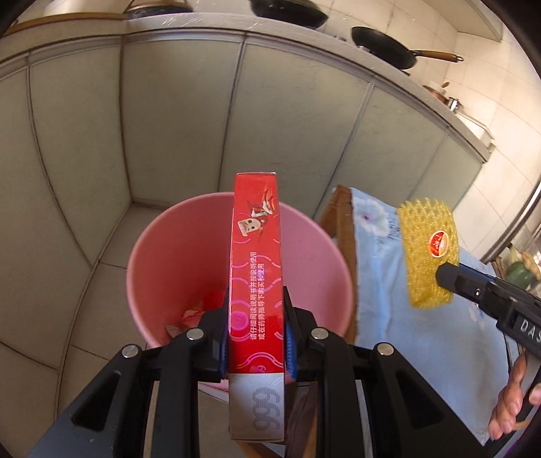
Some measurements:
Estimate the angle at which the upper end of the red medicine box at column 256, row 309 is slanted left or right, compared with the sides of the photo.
0°

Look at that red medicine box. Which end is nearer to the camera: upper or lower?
the lower end

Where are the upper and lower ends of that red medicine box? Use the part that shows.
column 256, row 172 and column 257, row 443

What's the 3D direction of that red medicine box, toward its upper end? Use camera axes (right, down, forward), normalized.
[-0.03, -0.87, 0.49]

